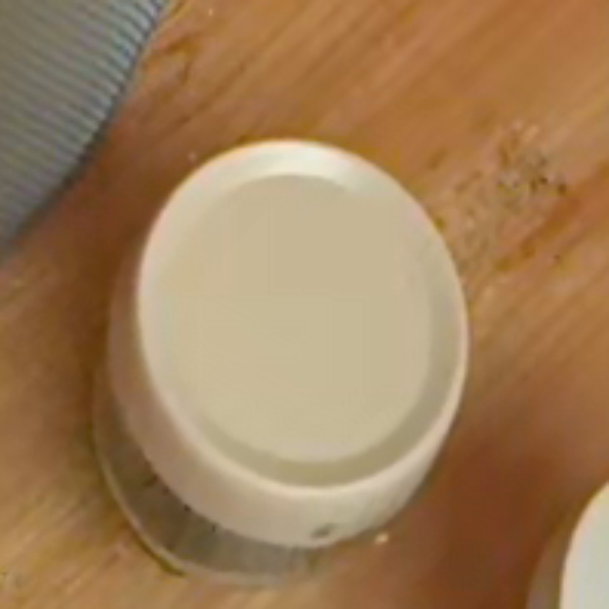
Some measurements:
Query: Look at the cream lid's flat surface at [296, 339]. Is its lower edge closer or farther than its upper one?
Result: Closer.
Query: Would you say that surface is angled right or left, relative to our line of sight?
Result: Right.
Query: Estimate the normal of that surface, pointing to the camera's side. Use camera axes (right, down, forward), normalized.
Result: (0.23, -0.36, -0.90)
